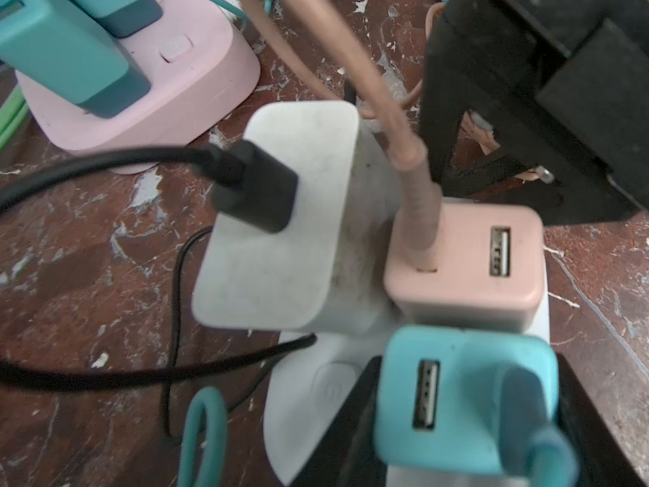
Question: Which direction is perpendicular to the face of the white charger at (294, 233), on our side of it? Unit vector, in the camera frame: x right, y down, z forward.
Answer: (-0.42, -0.25, -0.87)

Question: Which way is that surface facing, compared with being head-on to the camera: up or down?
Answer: up

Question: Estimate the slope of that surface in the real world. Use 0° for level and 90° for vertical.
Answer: 2 degrees

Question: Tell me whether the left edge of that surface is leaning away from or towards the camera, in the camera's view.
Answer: away

